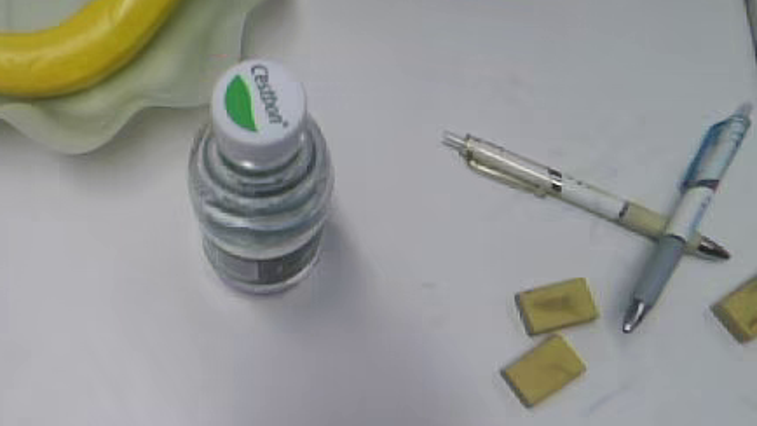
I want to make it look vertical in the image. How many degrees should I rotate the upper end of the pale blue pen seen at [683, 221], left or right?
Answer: Turn it 26 degrees left
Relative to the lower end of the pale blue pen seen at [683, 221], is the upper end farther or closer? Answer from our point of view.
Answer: Farther
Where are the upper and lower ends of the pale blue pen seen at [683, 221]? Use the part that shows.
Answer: [742, 101] and [627, 333]
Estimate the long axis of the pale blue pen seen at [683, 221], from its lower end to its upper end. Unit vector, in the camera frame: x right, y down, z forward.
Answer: (0.47, -0.76, 0.46)
